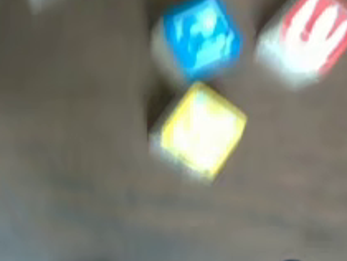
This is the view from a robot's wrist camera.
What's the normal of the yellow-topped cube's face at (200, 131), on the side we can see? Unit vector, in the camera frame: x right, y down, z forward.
x=0.22, y=-0.06, z=-0.97
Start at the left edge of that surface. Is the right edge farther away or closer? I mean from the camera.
farther away
